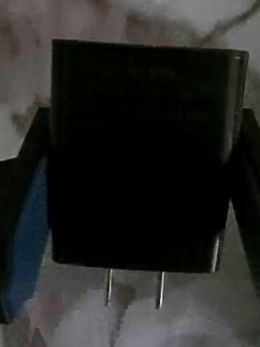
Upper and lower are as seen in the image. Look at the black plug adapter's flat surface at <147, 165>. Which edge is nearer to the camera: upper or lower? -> upper
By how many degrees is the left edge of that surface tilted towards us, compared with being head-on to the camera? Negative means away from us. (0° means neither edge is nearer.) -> -1
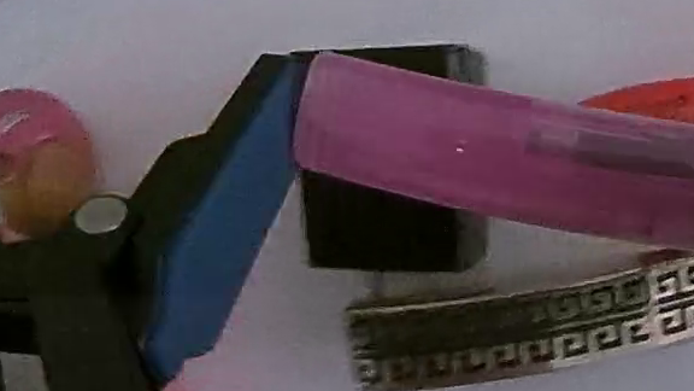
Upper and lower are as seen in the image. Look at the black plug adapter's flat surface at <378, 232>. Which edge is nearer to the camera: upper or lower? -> upper
